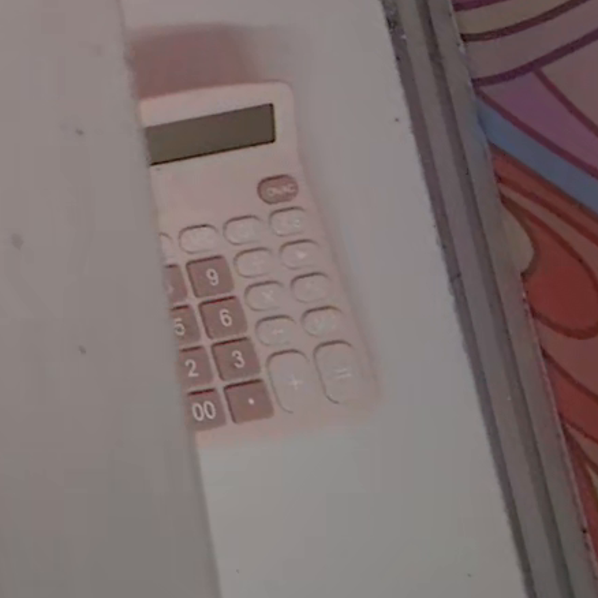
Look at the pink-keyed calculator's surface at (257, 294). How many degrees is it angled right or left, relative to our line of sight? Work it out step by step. Normal (right, down, forward): (0.60, -0.05, -0.80)
Result: right by 35°
